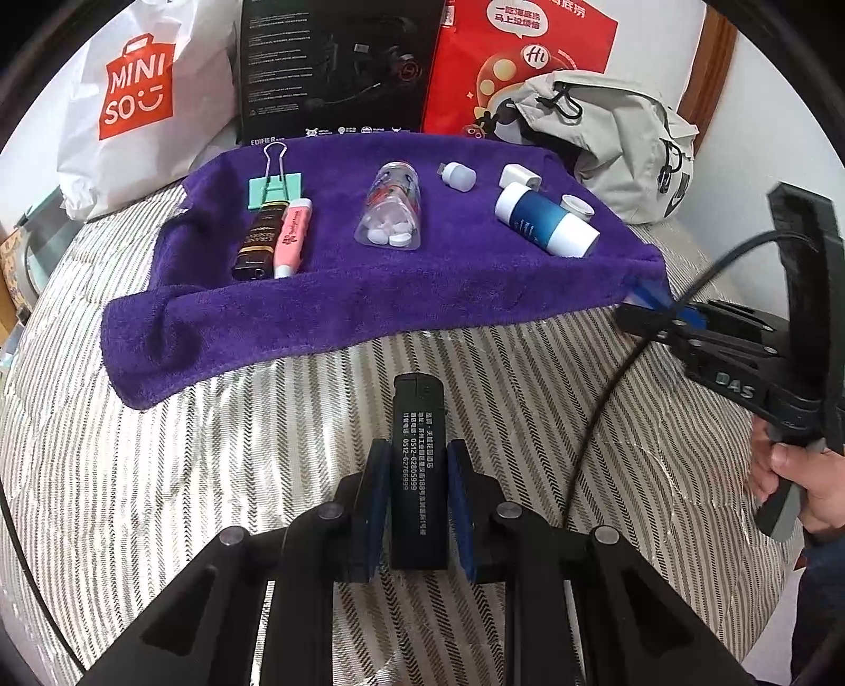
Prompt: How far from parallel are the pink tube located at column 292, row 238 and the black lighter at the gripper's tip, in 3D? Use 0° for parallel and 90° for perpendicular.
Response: 8 degrees

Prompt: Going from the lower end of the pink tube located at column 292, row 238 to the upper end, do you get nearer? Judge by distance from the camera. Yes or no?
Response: no

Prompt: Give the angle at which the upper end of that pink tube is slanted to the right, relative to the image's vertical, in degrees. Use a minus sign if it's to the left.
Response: 13

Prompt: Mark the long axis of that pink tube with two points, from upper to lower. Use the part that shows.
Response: column 302, row 197 and column 283, row 279

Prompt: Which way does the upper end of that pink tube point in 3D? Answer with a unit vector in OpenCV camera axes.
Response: (-0.14, -0.82, 0.56)

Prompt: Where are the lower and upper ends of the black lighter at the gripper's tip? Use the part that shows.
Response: column 419, row 570 and column 418, row 372

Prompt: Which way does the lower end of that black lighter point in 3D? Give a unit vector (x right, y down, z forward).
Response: (0.01, 0.83, -0.55)

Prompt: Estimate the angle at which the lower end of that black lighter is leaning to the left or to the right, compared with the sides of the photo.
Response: 0 degrees

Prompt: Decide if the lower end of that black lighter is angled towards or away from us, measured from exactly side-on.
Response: towards us

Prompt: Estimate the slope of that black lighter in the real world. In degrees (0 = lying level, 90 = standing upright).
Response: 4 degrees

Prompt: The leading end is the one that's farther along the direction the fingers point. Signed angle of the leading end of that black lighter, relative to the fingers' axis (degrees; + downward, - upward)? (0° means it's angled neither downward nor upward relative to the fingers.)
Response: -45

